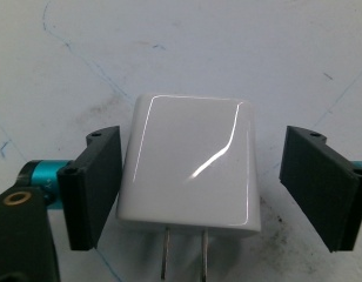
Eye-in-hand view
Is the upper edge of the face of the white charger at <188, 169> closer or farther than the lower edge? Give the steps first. Normal (right, down, forward): (-0.01, -0.39, -0.92)
Result: Farther
